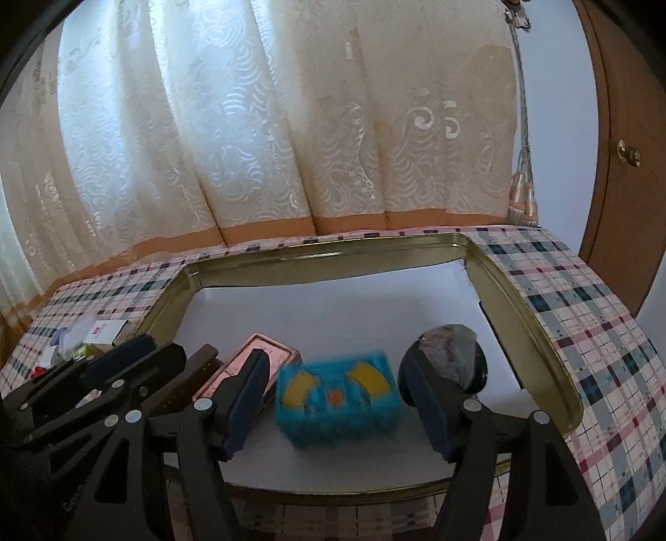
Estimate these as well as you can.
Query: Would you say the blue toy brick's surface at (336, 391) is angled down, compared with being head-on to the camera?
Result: No
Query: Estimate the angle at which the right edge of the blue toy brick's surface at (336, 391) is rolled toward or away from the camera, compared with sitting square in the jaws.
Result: Toward by 6°
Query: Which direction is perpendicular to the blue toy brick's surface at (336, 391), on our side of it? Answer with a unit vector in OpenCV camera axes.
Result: [-0.11, -0.82, -0.57]
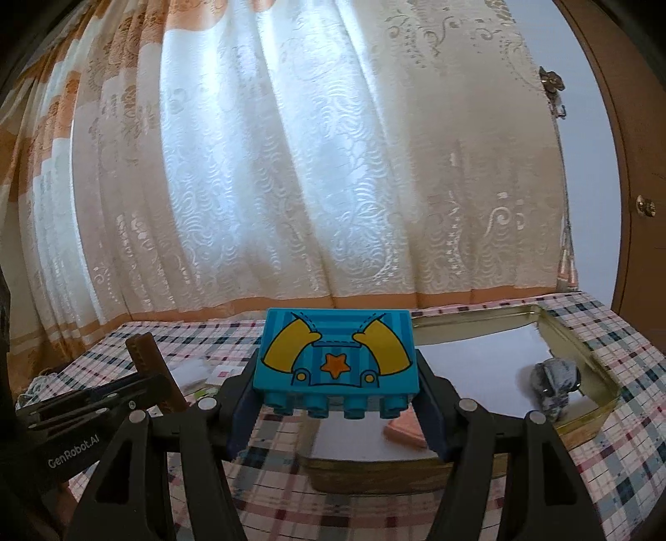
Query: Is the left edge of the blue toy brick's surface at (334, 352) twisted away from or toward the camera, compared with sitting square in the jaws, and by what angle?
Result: Away by 2°
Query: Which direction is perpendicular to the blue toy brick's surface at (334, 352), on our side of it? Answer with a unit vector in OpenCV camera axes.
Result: [-0.04, -0.69, -0.72]
